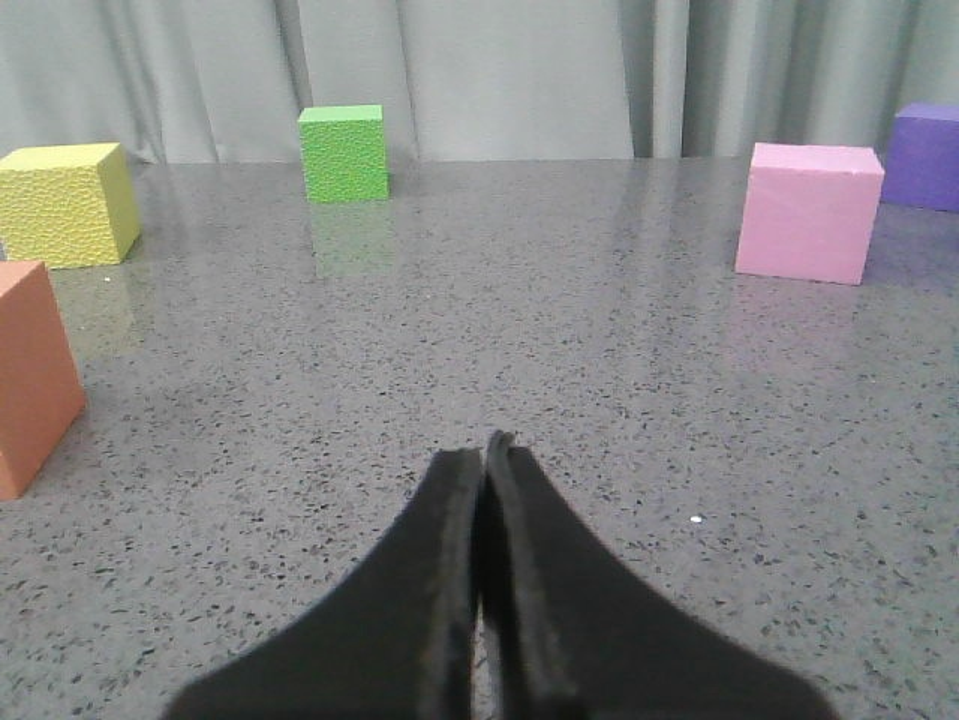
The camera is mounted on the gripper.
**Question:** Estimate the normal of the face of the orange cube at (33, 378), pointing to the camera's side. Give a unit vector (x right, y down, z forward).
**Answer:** (0.99, -0.06, 0.09)

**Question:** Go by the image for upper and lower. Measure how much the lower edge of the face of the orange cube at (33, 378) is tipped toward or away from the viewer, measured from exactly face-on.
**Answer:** Toward the viewer by 6°

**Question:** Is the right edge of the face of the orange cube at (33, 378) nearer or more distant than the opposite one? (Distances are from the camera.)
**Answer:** More distant

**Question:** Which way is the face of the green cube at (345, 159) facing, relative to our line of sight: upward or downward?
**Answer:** Downward

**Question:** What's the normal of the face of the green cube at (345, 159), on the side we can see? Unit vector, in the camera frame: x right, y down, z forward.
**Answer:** (0.16, 0.52, -0.84)

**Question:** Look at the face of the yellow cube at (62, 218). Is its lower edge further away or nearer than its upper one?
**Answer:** Further away

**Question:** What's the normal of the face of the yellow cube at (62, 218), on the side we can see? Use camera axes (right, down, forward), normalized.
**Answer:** (0.24, 0.47, -0.85)

